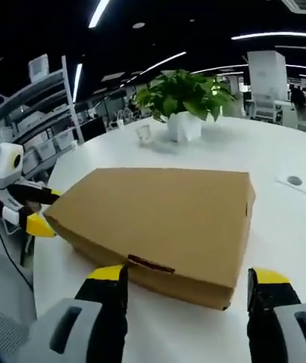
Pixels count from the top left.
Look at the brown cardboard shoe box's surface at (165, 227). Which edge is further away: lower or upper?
upper
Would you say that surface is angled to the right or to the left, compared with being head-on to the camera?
left
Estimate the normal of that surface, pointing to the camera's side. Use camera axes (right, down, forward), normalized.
x=-0.25, y=-0.85, z=-0.46
